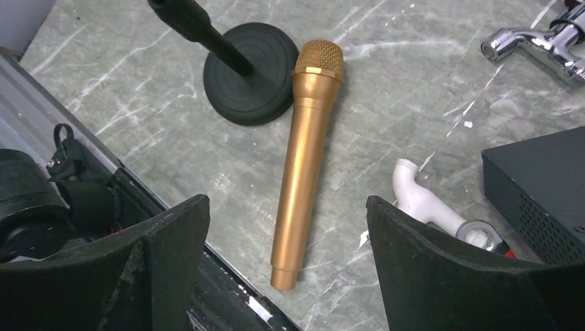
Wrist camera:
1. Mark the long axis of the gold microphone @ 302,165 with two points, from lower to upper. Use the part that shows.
279,290 and 324,40
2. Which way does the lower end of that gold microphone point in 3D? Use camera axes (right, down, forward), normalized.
[-0.18, 0.98, 0.05]
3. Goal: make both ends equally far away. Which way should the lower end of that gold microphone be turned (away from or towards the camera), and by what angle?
Turn it 3° towards the camera
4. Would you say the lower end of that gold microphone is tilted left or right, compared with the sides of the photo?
Left
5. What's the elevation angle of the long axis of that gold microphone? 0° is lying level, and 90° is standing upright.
3°
